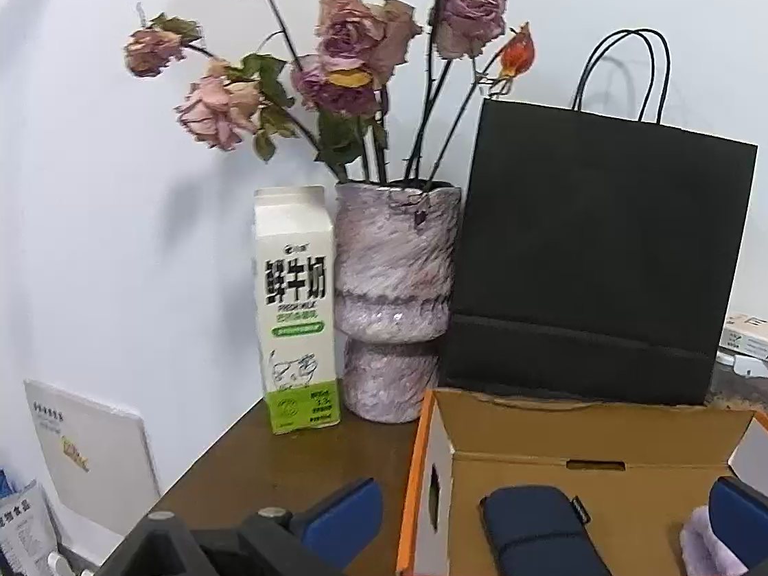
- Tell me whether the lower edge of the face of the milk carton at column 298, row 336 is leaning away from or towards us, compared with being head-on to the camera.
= Away
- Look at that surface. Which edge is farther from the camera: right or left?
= Right
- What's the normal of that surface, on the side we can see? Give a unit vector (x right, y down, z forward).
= (0.32, 0.24, -0.92)
